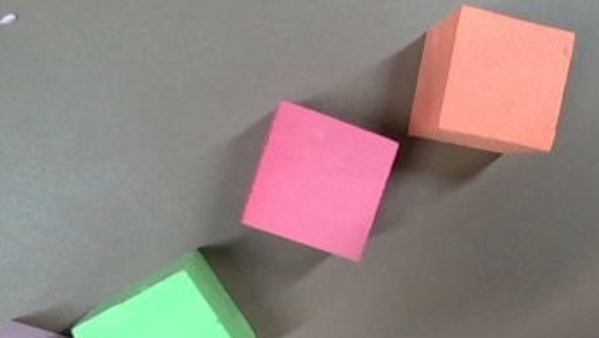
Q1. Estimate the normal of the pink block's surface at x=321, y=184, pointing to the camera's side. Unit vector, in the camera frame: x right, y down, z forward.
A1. x=0.06, y=0.00, z=-1.00

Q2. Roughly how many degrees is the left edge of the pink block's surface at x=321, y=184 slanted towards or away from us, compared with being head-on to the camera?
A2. 5 degrees towards us

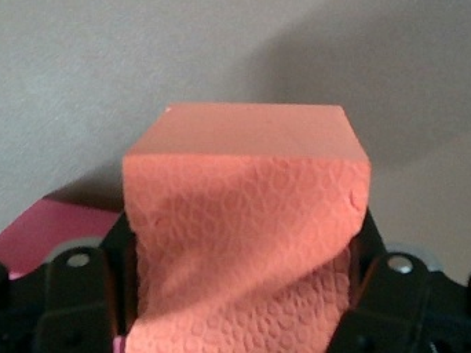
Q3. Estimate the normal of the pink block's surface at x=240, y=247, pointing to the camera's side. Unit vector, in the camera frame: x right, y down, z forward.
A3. x=-0.05, y=0.35, z=-0.93

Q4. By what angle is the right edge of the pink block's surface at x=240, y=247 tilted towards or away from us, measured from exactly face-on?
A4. 3 degrees towards us

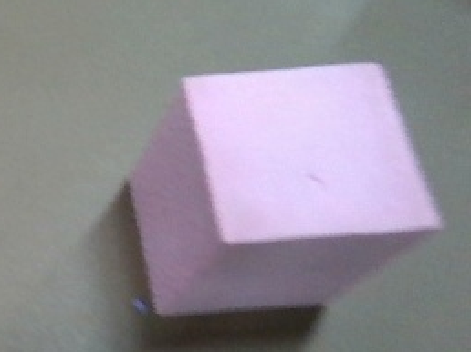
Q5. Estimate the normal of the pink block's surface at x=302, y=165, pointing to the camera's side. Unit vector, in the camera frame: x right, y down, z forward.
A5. x=0.36, y=-0.51, z=-0.78

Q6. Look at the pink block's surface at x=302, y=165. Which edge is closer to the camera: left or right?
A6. the left edge

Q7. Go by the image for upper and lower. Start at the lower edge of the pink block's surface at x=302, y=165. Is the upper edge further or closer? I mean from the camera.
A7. further

